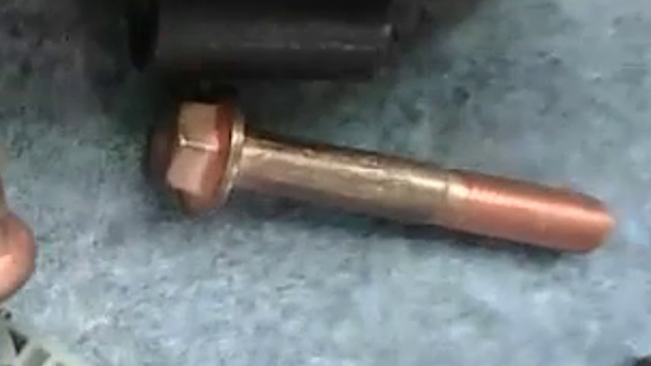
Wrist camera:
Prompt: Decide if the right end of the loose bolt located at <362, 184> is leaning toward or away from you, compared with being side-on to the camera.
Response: away from me

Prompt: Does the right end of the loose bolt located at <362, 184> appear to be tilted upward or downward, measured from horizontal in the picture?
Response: downward

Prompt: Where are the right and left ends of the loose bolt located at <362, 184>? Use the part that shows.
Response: <611, 230> and <150, 145>

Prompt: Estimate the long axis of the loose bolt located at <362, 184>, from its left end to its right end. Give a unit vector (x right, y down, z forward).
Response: [0.86, 0.17, 0.47]

